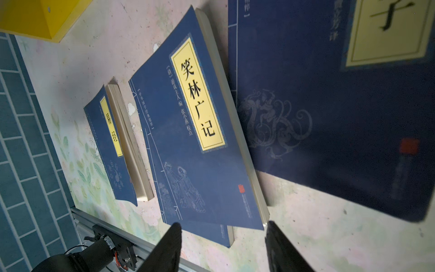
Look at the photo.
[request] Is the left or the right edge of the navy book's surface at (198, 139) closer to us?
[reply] The right edge.
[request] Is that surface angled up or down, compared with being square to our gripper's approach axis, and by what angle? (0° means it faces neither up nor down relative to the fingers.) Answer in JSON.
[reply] {"direction": "up", "degrees": 7}
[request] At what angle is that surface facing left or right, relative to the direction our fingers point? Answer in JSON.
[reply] {"direction": "left", "degrees": 35}
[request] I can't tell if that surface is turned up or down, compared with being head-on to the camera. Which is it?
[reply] Down.
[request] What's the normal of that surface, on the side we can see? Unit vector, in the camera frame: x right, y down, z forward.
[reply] x=-0.58, y=0.25, z=-0.77
